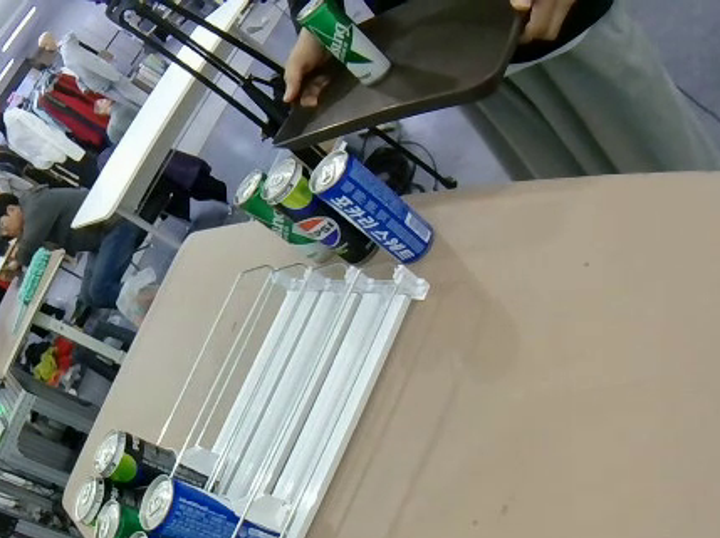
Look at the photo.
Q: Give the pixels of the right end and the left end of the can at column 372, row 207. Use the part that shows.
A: column 425, row 252 and column 318, row 163
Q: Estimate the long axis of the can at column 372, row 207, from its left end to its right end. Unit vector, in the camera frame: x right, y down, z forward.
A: (0.67, 0.50, 0.54)
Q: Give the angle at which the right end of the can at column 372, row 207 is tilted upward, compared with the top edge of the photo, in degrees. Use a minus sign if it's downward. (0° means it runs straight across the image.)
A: -39
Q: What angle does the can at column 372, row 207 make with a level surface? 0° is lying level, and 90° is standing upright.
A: 89 deg
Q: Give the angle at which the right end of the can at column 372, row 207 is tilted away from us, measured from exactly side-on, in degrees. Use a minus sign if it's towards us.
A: 31
